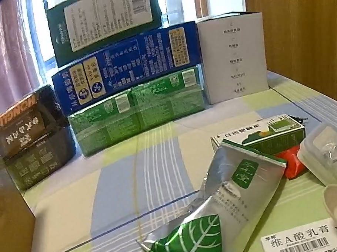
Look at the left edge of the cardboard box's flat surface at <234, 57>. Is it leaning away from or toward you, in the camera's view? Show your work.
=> Normal (right, down, forward): [0.14, 0.32, -0.94]
Result: Toward.
